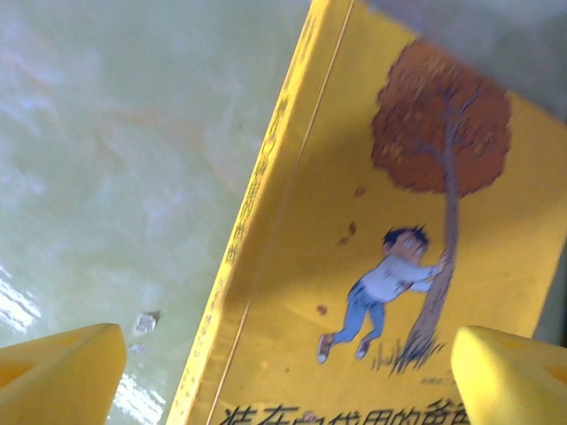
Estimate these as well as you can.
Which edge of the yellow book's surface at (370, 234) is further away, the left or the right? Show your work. Normal (right, down, forward): x=0.32, y=0.14, z=-0.94
Result: right
